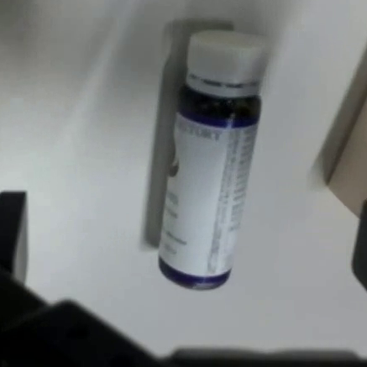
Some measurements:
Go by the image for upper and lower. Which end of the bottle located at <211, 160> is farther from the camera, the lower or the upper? Lower
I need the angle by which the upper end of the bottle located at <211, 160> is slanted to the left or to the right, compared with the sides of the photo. 10 degrees right
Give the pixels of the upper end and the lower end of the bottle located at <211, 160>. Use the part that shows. <234, 32> and <188, 287>
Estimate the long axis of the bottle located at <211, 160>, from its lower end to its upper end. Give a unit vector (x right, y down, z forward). [0.15, -0.91, -0.39]
